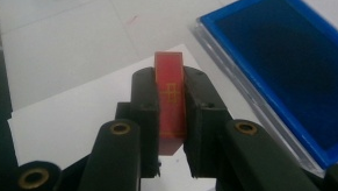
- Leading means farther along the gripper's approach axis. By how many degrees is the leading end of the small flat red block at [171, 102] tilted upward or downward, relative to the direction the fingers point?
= Up by 45 degrees
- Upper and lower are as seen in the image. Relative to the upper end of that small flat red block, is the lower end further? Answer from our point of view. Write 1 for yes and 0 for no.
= 0
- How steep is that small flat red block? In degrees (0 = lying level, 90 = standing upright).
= 2 degrees
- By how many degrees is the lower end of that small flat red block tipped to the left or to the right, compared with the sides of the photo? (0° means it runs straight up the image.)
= Right by 2 degrees
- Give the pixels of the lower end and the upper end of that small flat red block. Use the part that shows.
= [173, 155] and [170, 51]
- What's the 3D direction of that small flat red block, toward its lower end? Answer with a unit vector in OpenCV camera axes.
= x=0.02, y=0.92, z=-0.38
